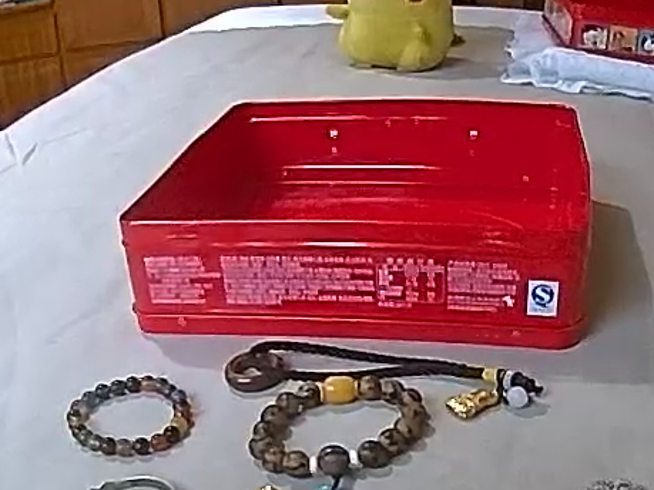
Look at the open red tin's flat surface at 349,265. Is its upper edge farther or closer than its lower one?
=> closer
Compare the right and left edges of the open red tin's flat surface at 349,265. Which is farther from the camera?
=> the left edge
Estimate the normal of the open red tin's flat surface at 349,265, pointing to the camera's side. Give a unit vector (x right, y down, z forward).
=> x=-0.20, y=0.38, z=-0.90
